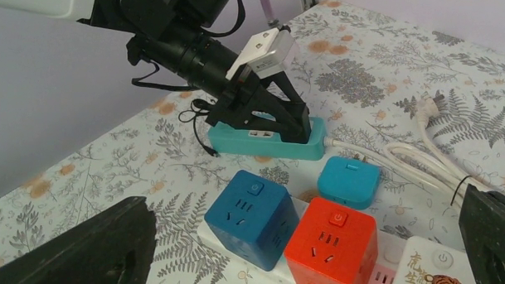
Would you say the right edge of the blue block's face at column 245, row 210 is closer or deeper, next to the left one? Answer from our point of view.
closer
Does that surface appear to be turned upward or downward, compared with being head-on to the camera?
upward
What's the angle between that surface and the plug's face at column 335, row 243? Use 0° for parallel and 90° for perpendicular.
4°
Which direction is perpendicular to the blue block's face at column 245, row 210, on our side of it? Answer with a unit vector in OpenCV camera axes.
[-0.31, -0.61, -0.73]
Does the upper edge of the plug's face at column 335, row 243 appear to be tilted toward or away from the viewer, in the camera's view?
away from the viewer
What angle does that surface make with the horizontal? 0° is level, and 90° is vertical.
0°
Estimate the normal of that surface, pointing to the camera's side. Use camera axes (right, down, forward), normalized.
[-0.26, -0.65, -0.71]
